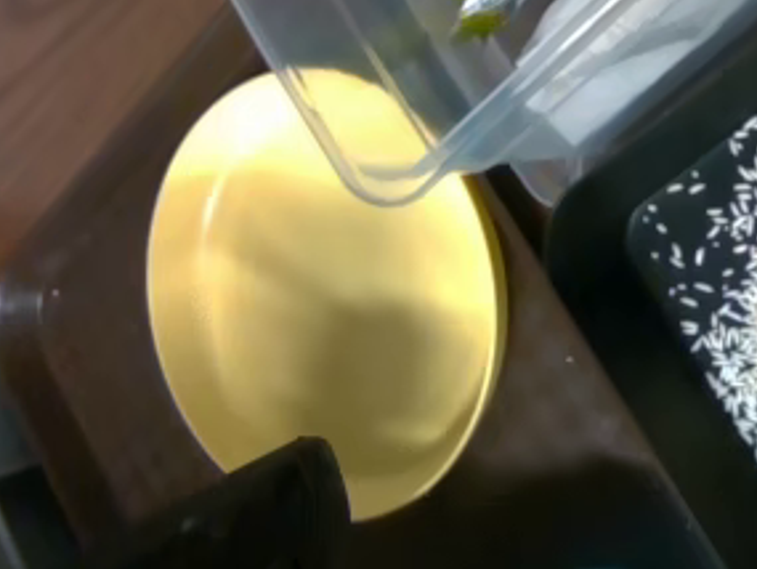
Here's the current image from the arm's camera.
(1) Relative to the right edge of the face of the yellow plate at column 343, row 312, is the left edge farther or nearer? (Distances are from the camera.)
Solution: farther
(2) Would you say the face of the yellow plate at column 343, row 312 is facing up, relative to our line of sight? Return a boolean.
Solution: false
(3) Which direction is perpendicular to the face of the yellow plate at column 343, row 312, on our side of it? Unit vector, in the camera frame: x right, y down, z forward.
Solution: [-0.68, 0.14, -0.72]
